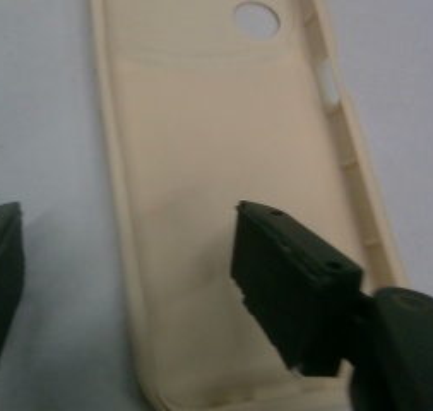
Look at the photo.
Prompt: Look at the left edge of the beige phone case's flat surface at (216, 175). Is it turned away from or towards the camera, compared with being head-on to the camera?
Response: towards

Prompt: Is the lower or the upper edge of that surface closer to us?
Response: lower

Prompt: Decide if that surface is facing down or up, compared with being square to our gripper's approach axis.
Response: up

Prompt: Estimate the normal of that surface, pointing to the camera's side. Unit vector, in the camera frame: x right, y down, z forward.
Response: (0.36, -0.23, -0.90)

